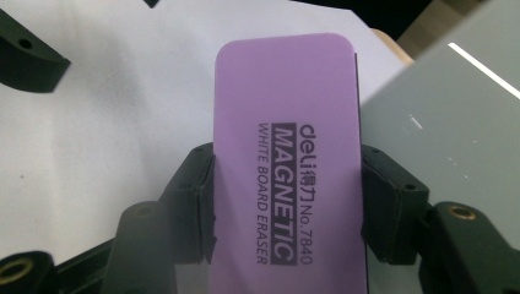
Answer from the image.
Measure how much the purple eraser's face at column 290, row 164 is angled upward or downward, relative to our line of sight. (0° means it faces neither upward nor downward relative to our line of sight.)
Up by 5 degrees.
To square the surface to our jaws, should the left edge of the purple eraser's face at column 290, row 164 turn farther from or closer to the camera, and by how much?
Turn it closer to the camera by 9 degrees.
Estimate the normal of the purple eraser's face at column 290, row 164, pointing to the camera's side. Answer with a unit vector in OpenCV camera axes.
x=-0.15, y=-0.15, z=-0.98
